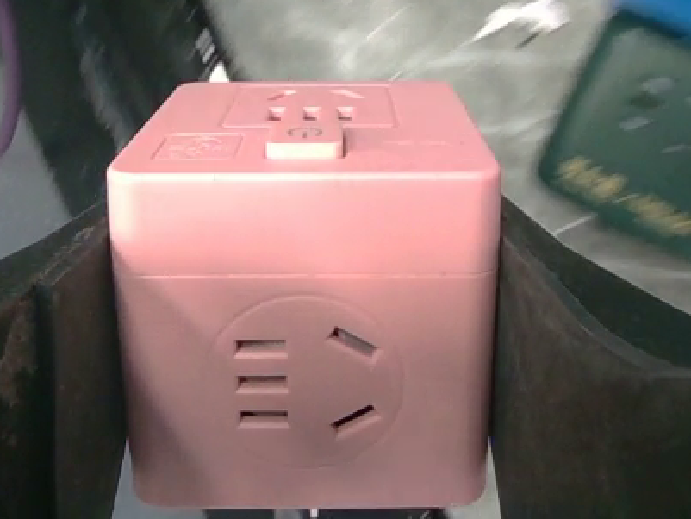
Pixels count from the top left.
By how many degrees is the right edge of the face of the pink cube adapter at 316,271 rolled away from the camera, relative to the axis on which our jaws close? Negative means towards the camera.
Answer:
0
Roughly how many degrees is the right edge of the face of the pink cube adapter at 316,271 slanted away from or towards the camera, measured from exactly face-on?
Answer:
towards by 3 degrees
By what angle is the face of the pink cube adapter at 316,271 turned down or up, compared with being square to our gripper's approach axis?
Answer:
up by 43 degrees
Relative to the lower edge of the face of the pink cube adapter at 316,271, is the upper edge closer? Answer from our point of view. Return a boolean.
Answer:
true
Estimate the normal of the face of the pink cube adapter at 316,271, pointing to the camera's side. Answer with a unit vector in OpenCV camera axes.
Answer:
(-0.01, 0.32, -0.95)
